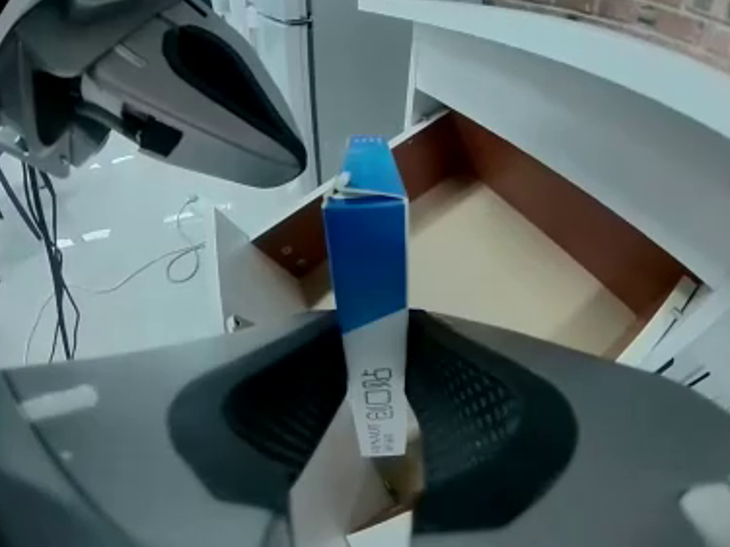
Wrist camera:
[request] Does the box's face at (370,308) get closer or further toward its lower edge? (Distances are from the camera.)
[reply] further
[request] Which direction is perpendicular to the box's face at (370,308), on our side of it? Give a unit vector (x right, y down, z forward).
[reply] x=0.00, y=0.58, z=-0.82
